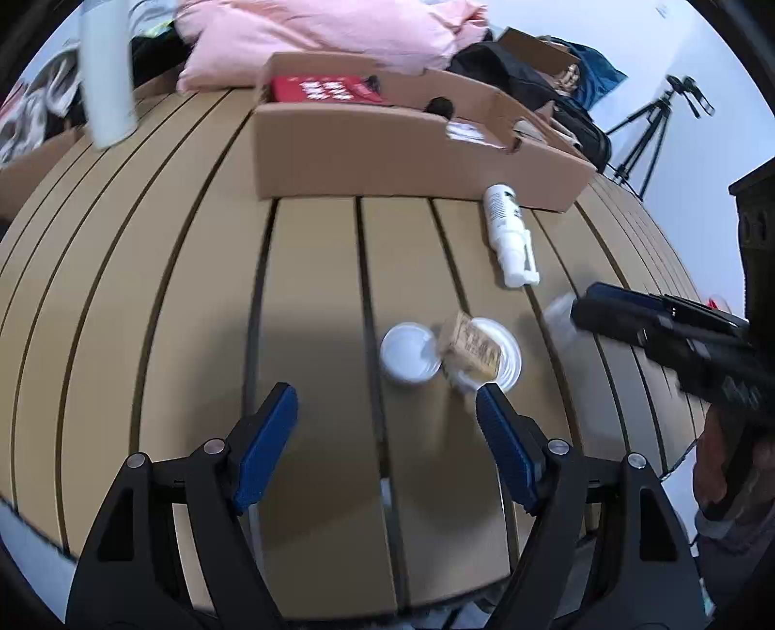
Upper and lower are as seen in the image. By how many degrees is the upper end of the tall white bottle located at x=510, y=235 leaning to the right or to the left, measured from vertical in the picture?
15 degrees to the left.
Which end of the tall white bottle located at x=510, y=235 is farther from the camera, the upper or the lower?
The upper end.
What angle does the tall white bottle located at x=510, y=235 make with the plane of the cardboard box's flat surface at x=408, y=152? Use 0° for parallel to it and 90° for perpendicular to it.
74 degrees.
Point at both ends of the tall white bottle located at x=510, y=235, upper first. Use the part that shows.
x=495, y=185 and x=522, y=287
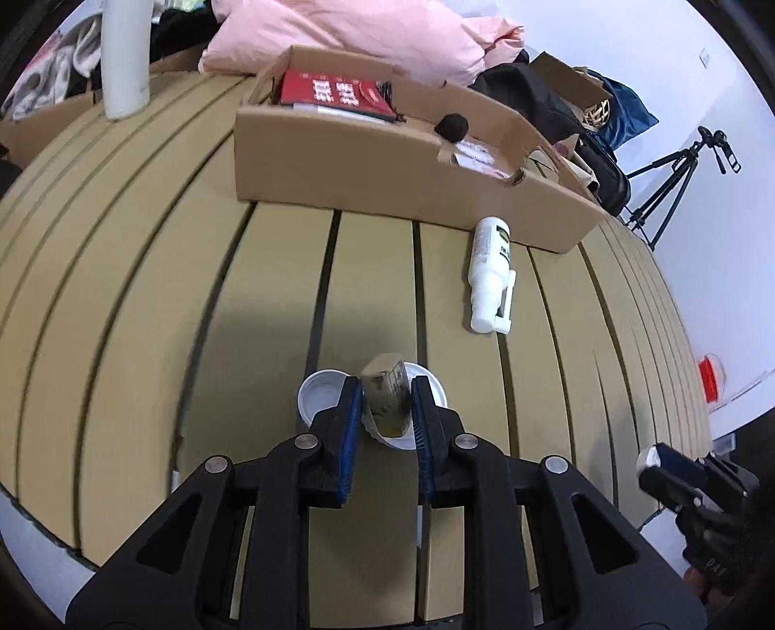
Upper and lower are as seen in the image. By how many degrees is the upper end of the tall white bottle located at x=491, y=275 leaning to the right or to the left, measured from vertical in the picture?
0 degrees.
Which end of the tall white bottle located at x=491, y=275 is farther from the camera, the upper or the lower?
The upper end.
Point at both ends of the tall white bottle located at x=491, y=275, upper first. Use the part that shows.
x=490, y=217 and x=489, y=333
